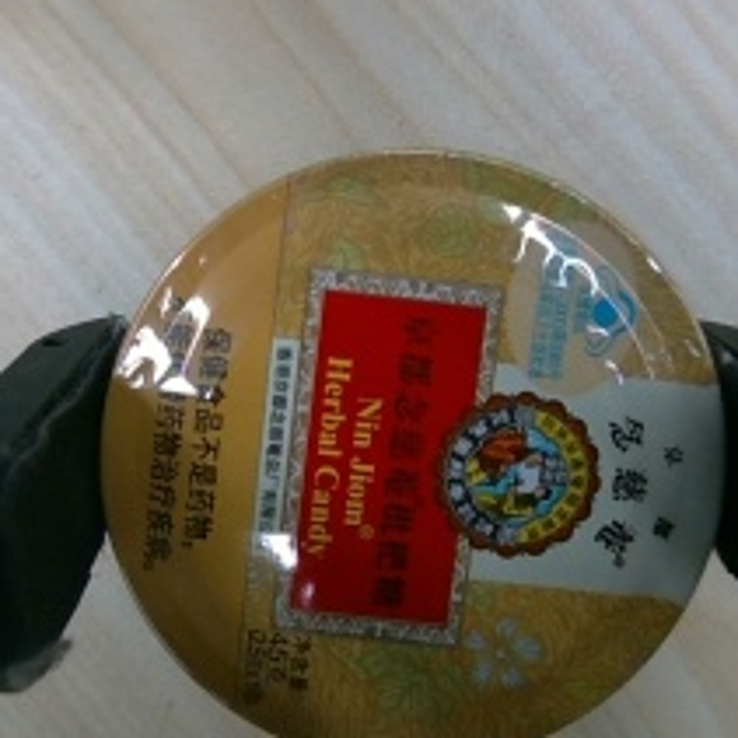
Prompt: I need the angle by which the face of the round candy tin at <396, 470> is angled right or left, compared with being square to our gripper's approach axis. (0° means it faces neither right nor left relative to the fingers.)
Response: 0 degrees

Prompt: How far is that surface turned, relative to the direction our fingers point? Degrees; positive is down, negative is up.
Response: -13

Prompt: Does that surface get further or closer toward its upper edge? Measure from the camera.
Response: Closer

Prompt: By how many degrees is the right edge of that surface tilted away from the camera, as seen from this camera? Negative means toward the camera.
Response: 5

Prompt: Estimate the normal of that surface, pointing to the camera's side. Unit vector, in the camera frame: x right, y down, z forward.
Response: (0.05, 0.15, -0.99)

